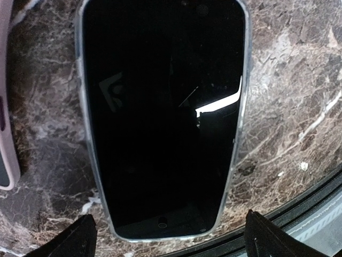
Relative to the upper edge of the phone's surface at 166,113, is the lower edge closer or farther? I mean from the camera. Farther.
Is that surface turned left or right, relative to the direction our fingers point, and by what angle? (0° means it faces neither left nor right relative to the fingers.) 6 deg right.
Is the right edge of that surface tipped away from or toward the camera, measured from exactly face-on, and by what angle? 6 deg away from the camera.
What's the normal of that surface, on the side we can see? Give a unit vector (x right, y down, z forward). (0.12, 0.37, -0.92)
